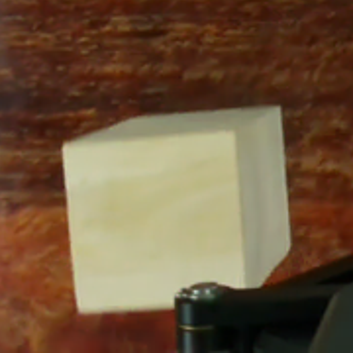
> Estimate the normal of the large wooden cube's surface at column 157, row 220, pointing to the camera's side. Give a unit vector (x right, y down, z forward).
[-0.34, 0.21, -0.92]
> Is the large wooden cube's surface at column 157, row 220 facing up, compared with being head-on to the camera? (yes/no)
No.
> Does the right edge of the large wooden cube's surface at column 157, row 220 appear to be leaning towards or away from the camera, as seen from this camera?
Towards.
